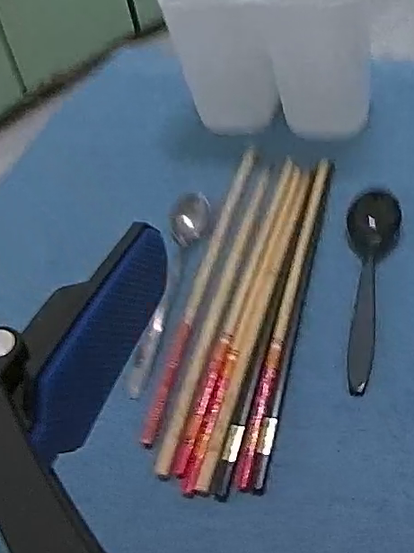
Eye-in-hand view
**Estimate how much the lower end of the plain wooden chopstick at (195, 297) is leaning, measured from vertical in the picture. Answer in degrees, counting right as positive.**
-20

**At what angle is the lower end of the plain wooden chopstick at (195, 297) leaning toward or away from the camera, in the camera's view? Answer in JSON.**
{"direction": "toward", "degrees": 31}

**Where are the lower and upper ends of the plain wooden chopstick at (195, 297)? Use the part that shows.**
(146, 446) and (252, 147)

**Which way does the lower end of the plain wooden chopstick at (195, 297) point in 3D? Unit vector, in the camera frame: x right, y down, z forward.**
[-0.30, 0.80, -0.51]

